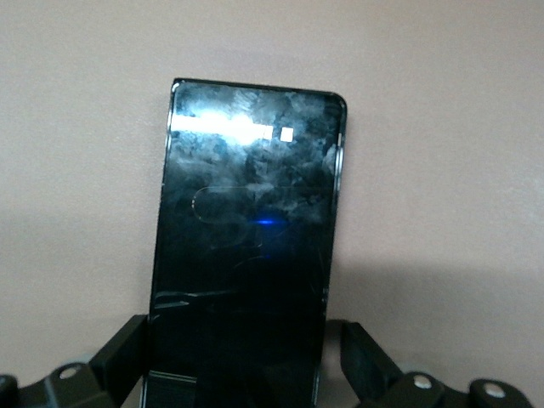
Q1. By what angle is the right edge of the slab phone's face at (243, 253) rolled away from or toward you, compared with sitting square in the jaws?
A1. 1 deg toward me

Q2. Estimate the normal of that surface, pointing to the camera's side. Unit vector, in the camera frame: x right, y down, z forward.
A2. [-0.02, 0.00, -1.00]

